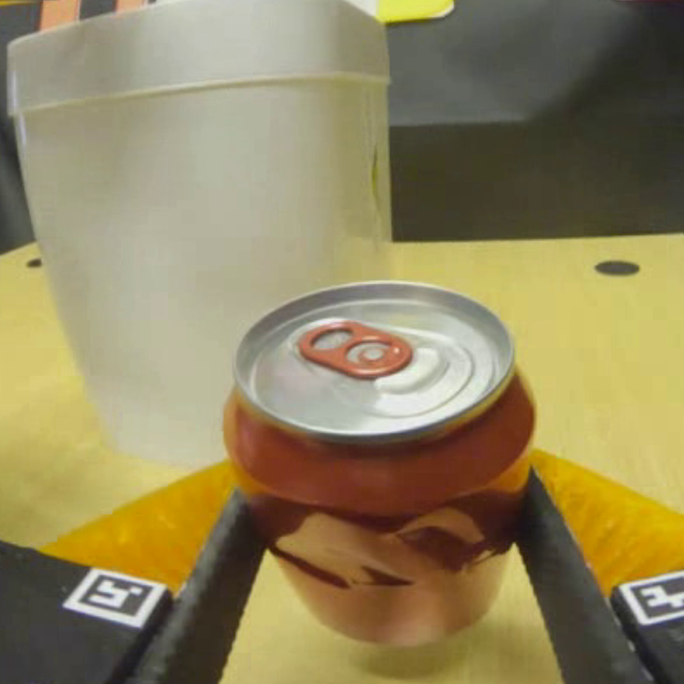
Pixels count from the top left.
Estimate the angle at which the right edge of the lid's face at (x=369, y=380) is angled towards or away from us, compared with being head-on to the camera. towards by 7°
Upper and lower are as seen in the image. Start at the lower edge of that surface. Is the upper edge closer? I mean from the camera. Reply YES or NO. NO
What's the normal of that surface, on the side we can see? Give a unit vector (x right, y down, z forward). (-0.10, -0.79, -0.60)
